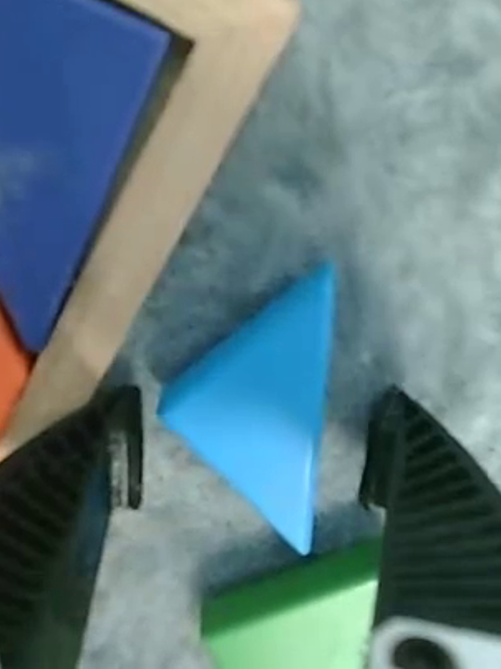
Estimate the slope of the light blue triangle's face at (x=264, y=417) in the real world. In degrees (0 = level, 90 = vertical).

6 degrees.

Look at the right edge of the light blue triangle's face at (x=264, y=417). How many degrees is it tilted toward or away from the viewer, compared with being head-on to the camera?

0 degrees.

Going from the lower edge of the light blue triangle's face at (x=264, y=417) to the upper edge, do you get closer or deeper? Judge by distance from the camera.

Closer.

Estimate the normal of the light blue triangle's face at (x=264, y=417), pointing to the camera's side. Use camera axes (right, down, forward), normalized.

[-0.02, 0.35, -0.94]

